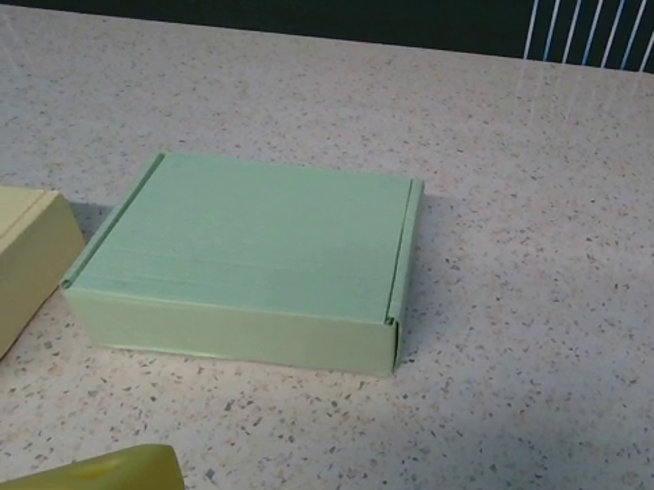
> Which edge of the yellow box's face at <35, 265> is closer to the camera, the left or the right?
Left
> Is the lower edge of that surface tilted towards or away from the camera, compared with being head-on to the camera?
Away
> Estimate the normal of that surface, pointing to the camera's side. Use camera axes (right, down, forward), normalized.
(0.97, 0.11, -0.23)
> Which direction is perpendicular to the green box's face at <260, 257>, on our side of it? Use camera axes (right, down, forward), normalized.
(-0.08, -0.70, -0.71)
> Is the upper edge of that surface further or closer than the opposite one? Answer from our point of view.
Further
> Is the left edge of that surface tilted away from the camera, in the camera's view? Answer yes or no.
Yes
